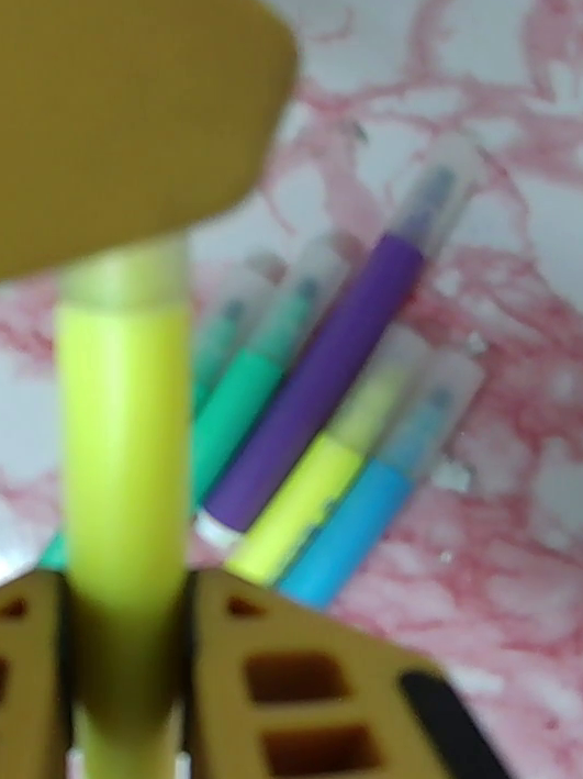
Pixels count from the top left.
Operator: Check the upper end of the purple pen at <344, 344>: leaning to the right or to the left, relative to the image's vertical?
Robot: to the right
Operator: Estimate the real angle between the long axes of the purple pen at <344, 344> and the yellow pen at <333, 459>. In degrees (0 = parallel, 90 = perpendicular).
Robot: 2 degrees
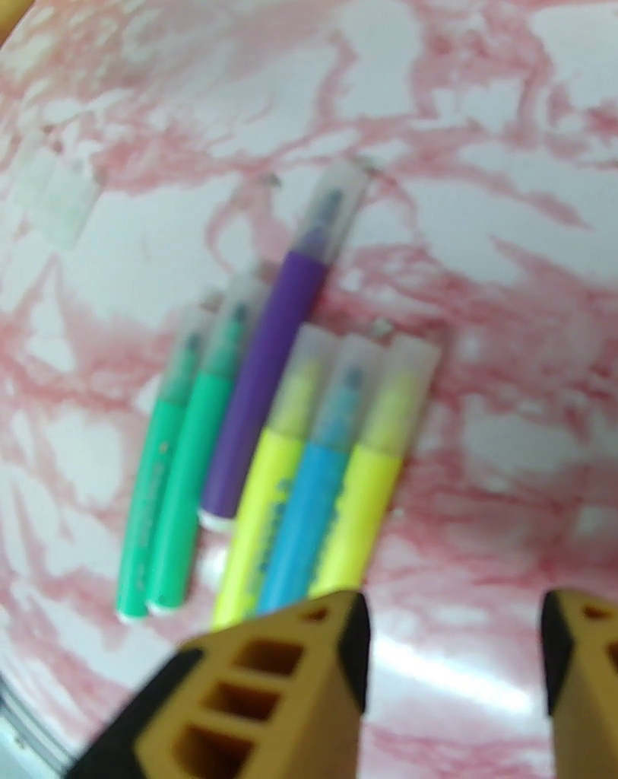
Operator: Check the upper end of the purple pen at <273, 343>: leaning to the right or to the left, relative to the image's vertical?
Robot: to the right
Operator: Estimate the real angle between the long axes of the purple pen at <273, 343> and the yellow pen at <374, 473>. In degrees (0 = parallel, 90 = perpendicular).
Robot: 2 degrees
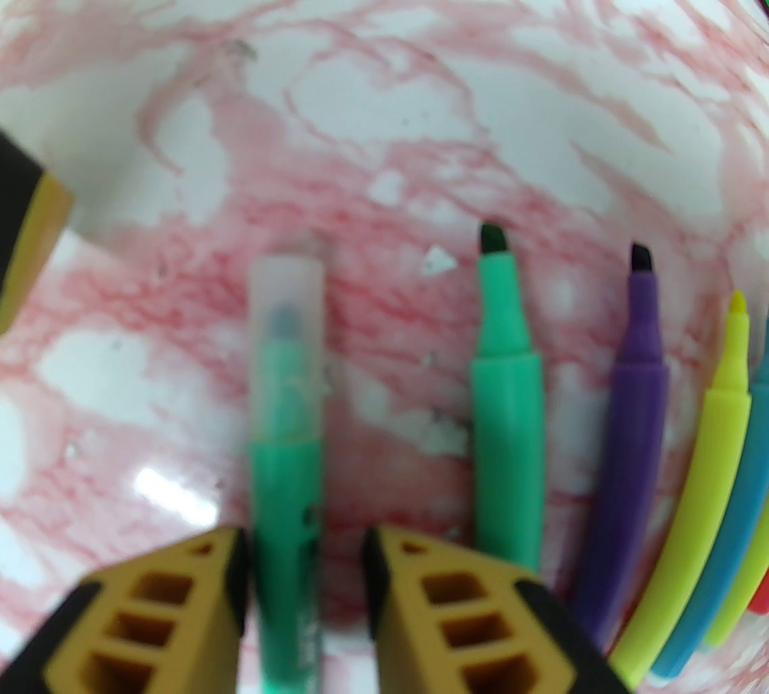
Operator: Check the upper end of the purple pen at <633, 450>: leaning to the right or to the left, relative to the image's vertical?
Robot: to the right
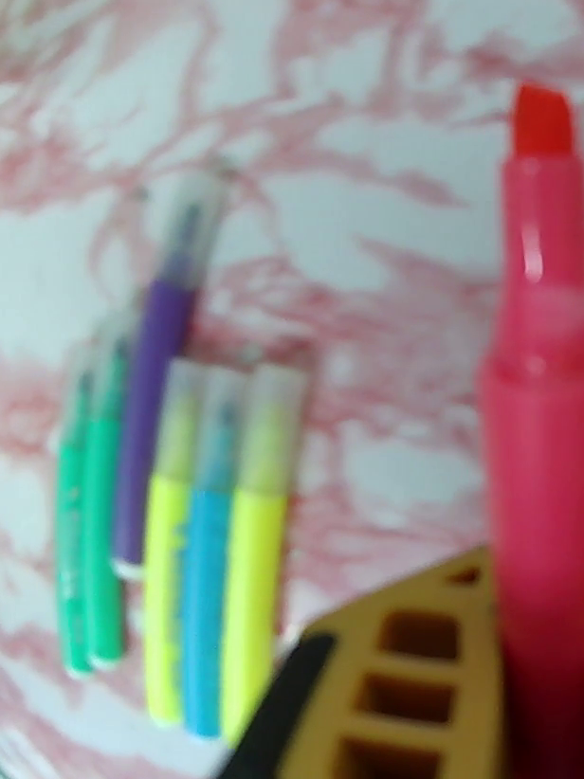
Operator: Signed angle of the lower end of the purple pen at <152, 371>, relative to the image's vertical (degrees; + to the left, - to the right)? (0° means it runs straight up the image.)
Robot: 13
